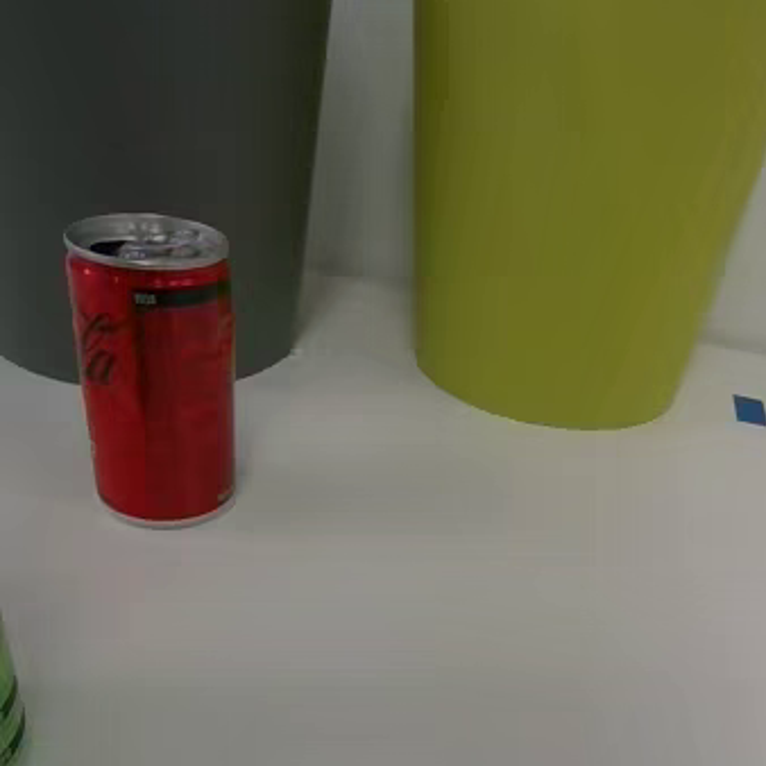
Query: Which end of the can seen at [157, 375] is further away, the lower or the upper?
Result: the lower end
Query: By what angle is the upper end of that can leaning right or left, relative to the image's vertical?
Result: 6 degrees left
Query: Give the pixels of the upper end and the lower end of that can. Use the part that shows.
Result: [139, 213] and [173, 525]
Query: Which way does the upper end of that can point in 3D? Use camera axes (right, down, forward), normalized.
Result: (0.05, -0.92, -0.40)
